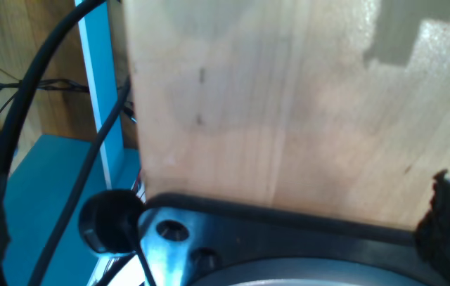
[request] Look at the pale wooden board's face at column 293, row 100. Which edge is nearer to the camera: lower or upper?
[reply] Upper
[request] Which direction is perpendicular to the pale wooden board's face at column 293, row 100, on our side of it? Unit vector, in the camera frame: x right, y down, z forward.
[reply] x=-0.16, y=0.62, z=-0.76
